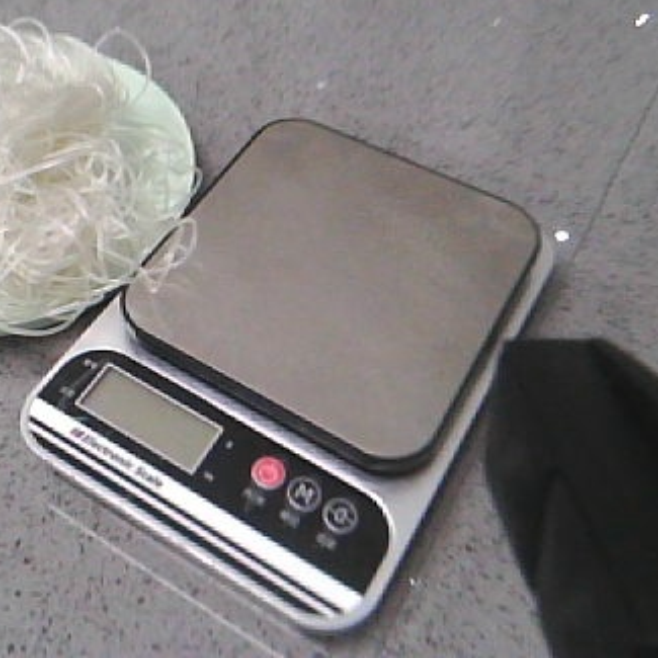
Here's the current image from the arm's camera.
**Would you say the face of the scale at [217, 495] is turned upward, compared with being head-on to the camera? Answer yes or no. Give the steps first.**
Normal (right, down, forward): x=-0.01, y=-0.47, z=-0.88
Result: Yes

